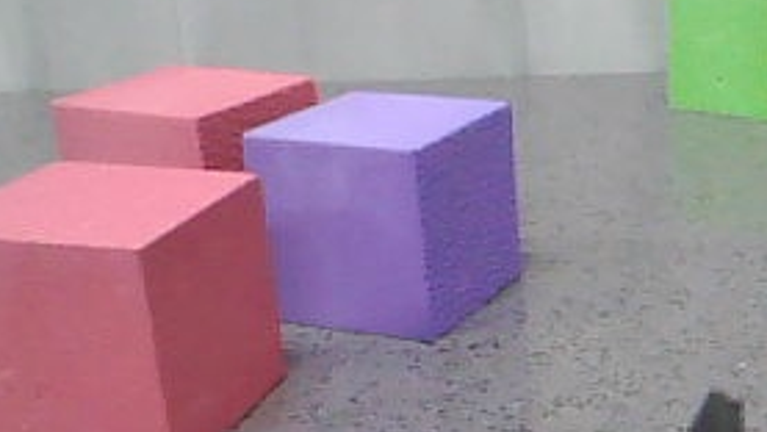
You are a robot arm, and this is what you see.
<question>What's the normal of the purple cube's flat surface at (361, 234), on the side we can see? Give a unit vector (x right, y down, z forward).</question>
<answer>(-0.52, 0.32, -0.79)</answer>
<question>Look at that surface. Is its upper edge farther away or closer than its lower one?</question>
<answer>closer</answer>
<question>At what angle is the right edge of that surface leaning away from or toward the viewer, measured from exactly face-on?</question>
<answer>toward the viewer by 34°</answer>
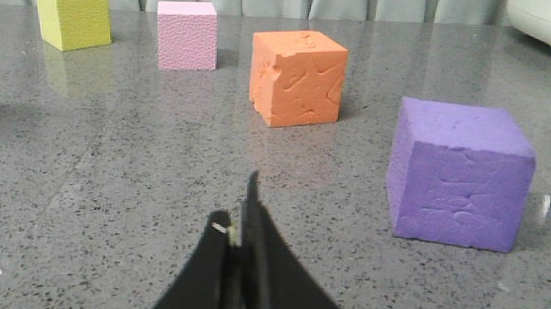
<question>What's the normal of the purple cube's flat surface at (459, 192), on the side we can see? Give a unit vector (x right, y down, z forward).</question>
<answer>(-0.13, 0.45, -0.88)</answer>
